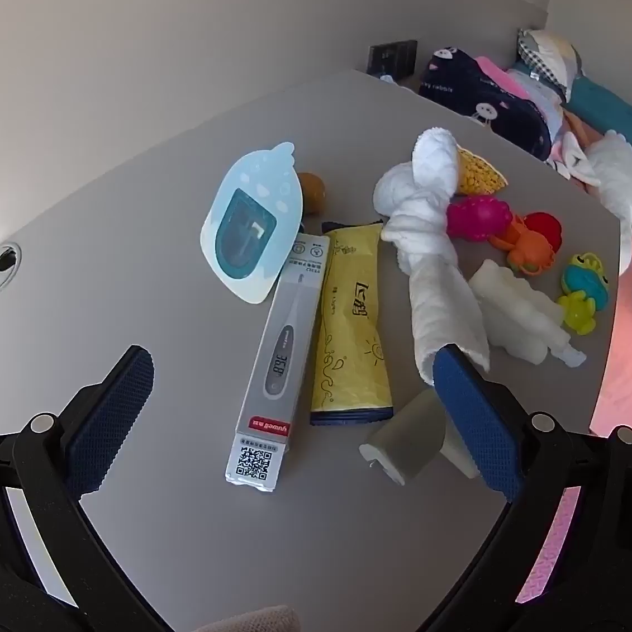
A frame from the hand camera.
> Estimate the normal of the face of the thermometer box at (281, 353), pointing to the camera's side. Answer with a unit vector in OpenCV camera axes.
[0.10, -0.48, -0.87]
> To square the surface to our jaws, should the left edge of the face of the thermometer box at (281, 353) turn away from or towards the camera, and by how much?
turn it away from the camera by 2 deg
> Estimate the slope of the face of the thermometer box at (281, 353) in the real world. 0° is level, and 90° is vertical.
1 deg
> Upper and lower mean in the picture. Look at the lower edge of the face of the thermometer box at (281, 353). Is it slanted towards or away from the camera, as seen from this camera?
towards
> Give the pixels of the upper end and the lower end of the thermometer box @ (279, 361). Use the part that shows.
(310, 233) and (247, 487)
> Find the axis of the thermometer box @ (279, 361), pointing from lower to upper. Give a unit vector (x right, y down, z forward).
[0.17, -0.85, 0.49]
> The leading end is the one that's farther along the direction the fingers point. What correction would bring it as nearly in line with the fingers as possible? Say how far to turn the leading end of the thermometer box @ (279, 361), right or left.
turn it left by 15 deg
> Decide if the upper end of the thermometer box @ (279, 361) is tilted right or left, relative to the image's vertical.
right
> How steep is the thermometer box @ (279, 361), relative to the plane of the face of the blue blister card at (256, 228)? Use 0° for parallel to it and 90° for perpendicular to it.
47 deg
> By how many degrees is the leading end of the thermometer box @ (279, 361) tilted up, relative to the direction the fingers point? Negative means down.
36
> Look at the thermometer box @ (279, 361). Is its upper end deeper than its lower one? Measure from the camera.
yes
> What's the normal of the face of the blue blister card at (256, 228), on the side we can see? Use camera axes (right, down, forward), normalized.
[-0.44, 0.27, -0.86]
